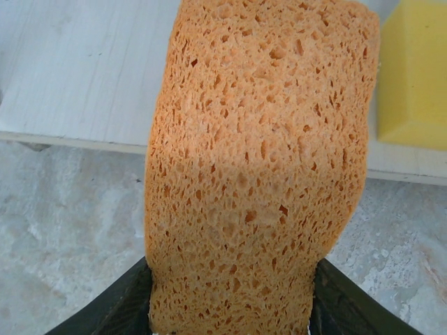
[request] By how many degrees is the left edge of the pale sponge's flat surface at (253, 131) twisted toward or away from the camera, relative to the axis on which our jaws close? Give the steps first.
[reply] Normal (right, down, forward): [-0.05, 0.00, -1.00]
Line between the fingertips: [1.00, -0.01, -0.03]
Result: 1° away.
